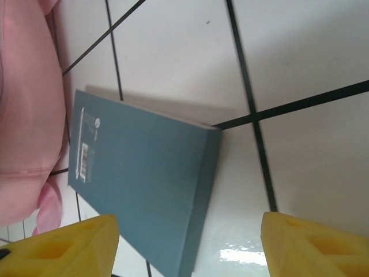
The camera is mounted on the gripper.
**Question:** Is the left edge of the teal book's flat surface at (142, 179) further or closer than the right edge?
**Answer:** further

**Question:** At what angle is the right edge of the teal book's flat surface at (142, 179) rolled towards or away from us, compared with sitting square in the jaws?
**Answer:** towards by 39°

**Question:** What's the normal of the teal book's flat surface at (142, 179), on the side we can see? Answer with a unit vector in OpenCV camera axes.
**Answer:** [-0.64, 0.04, -0.77]

